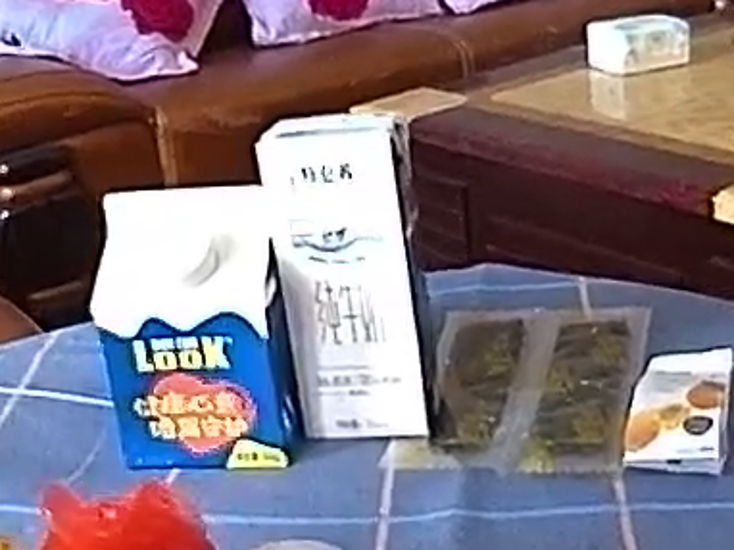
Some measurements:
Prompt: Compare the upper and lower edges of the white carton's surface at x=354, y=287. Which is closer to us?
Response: Upper

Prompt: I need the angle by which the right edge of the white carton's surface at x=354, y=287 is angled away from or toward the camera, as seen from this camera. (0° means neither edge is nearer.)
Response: Toward by 11 degrees

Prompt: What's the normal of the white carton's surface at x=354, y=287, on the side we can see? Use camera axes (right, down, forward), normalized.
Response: (-0.16, 0.36, -0.92)

